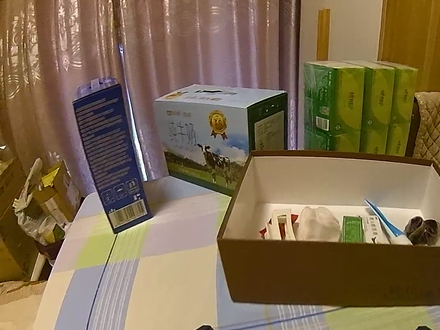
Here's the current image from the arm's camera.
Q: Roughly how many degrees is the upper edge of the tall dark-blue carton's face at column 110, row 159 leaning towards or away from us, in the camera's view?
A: 19 deg towards us
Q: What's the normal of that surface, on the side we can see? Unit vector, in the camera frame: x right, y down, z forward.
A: [0.42, 0.36, -0.83]
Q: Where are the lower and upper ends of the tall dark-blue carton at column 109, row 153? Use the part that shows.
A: column 134, row 225 and column 92, row 80
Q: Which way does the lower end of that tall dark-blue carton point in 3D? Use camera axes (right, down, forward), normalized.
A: [0.13, 0.88, 0.45]
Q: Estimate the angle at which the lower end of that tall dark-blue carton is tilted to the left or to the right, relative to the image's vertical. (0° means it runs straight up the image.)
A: 16 deg to the right
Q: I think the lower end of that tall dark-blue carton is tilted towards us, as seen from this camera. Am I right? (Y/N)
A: N
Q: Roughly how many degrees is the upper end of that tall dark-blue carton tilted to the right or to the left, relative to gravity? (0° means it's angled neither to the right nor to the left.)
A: 0 deg
